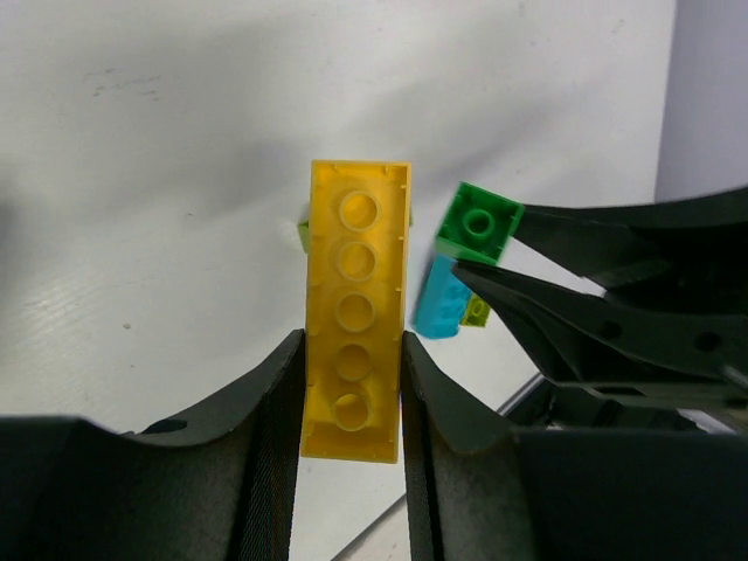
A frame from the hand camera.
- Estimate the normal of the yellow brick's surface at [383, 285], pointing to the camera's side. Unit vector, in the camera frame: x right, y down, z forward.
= [-0.07, 0.08, -0.99]
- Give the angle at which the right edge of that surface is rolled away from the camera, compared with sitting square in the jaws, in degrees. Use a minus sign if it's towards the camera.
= -4
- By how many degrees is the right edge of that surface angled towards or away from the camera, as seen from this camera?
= towards by 3°
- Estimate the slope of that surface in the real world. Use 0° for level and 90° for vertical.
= 45°
